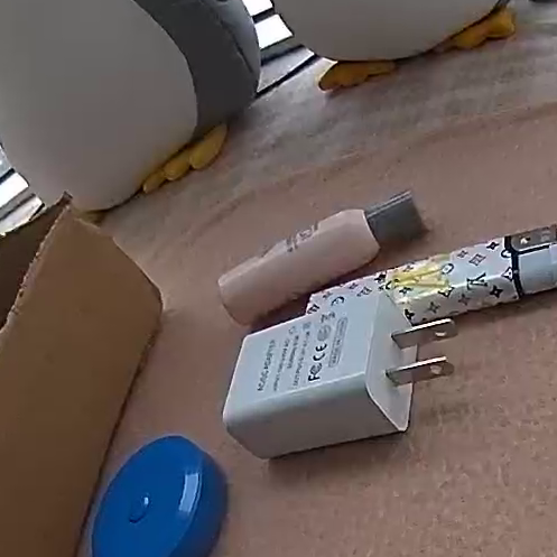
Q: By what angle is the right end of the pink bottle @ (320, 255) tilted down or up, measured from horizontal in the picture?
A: Up by 27 degrees
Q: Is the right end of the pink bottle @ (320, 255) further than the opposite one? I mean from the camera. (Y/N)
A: N
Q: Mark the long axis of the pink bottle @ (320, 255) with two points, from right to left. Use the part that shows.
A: (417, 207) and (225, 307)
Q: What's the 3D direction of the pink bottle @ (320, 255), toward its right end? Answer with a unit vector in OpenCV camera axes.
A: x=0.86, y=-0.46, z=-0.22
